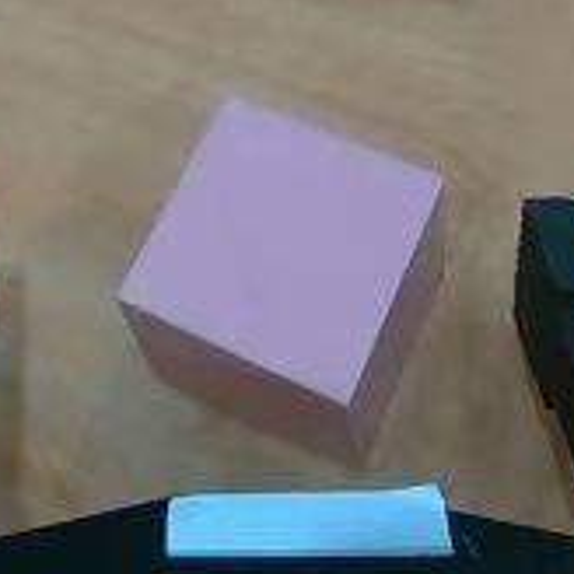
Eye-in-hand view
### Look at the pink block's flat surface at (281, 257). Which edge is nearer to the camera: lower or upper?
lower

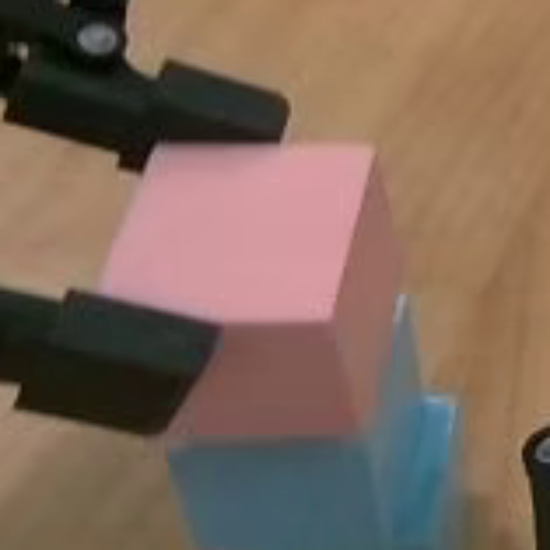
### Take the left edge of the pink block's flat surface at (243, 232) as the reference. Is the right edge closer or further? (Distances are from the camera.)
closer

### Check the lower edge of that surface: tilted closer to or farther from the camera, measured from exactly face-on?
closer

